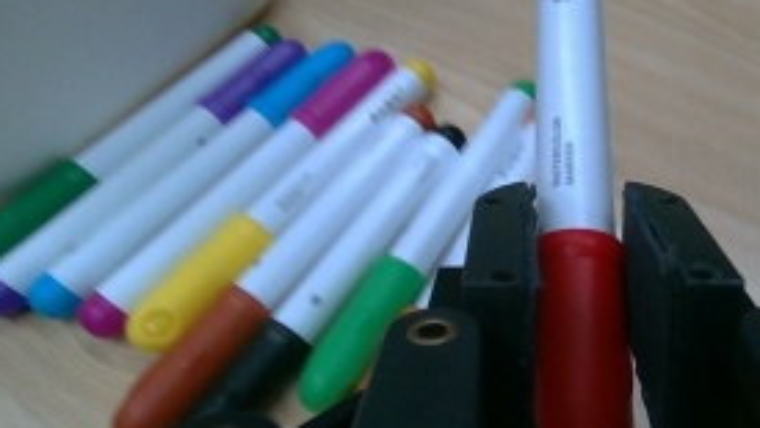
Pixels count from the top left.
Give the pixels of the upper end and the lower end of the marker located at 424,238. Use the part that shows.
534,85 and 304,405
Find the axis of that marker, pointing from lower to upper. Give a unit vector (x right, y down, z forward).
[0.56, -0.73, 0.38]
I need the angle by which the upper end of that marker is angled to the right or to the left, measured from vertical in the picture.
To the right by 36°.
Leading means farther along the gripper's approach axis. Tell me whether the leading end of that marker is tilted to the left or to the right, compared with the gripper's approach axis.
To the right.
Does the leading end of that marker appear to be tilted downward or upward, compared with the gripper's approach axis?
Upward.
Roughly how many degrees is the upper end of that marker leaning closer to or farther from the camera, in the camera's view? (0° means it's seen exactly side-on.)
Farther from the camera by 26°.
